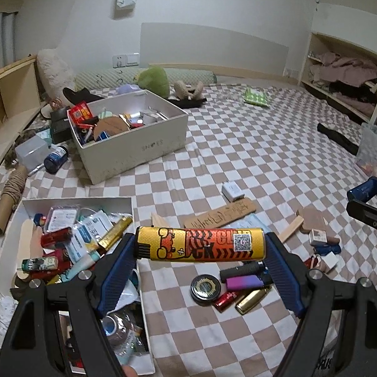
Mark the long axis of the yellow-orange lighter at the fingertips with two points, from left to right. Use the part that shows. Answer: [134, 244] and [265, 243]
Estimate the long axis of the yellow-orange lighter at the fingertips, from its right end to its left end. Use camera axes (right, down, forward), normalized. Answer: (-1.00, -0.01, 0.02)
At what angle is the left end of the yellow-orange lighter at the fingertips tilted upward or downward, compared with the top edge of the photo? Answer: 0 degrees
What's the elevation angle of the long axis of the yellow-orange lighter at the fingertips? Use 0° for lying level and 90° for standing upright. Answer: 4 degrees
